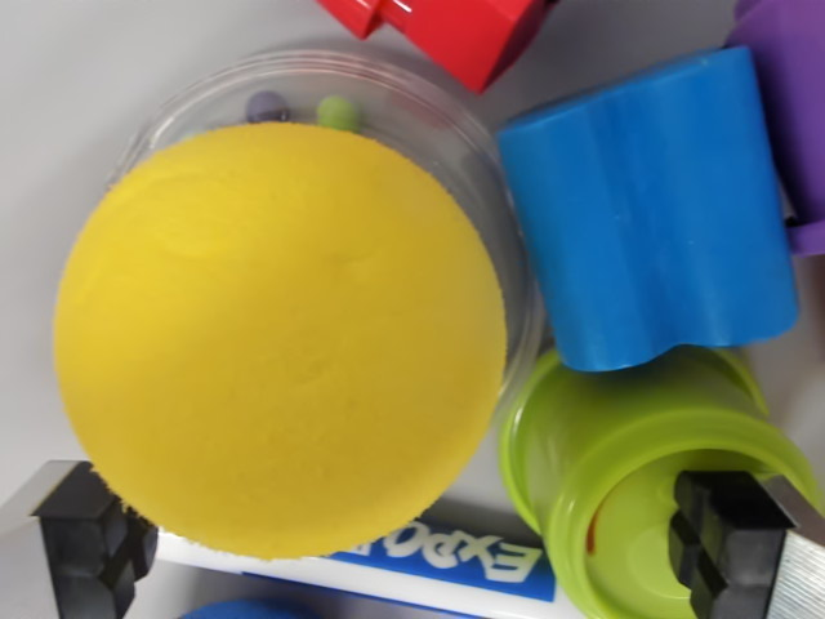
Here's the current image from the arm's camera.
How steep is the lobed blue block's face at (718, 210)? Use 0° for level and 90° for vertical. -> 6 deg
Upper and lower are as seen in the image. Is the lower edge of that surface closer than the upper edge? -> nope
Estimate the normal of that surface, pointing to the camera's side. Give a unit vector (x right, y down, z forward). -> [-0.13, 0.29, -0.95]
